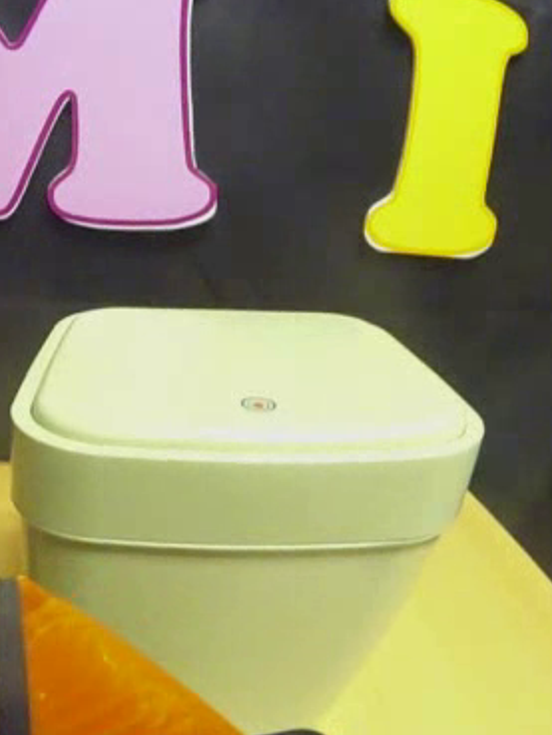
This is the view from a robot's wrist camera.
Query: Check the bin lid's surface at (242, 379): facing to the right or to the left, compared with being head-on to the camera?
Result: Right
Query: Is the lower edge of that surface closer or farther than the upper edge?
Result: Closer
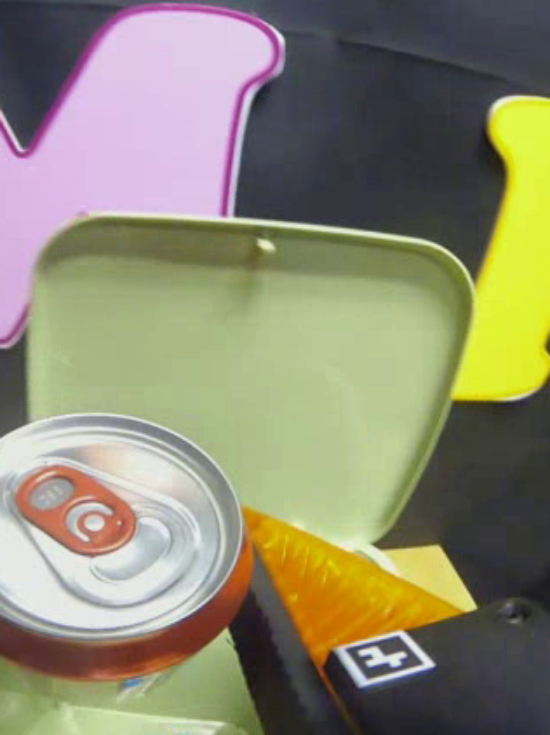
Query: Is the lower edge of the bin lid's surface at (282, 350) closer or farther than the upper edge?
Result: Farther
